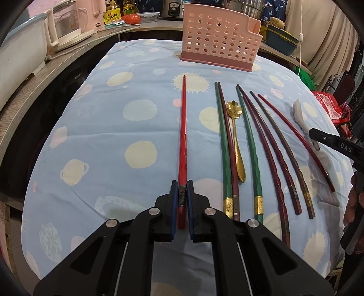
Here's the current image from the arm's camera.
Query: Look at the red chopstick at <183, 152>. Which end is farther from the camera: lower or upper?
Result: Upper
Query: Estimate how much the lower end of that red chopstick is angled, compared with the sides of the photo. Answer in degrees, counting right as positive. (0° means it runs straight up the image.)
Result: -1
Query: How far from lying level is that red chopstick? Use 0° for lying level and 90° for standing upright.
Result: 2°
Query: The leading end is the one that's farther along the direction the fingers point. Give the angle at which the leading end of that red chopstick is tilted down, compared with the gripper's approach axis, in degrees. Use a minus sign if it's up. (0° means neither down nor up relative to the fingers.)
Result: -40
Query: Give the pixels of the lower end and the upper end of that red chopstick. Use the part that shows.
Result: <181, 229> and <184, 75>
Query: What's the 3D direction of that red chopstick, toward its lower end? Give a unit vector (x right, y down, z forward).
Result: [-0.02, 0.83, -0.56]
